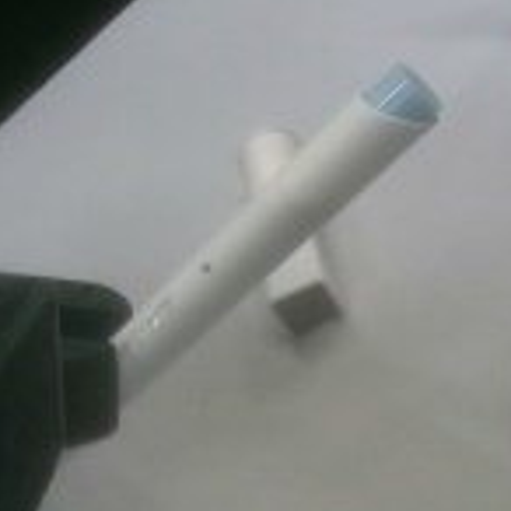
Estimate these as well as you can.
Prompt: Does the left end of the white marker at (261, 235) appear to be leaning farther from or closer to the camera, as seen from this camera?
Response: Farther from the camera.

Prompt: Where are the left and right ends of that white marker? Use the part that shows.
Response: (108, 384) and (420, 80)

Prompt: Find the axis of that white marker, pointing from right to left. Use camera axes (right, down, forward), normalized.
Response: [-0.68, 0.65, 0.33]

